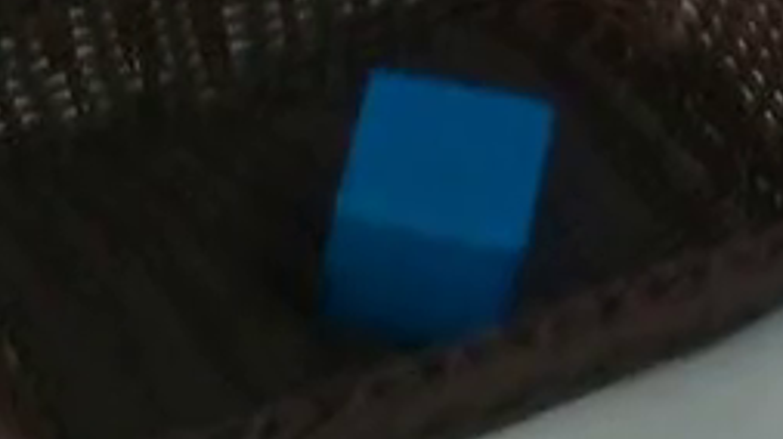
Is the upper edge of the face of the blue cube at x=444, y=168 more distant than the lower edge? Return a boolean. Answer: True
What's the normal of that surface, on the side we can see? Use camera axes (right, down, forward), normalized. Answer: [0.11, -0.61, -0.78]
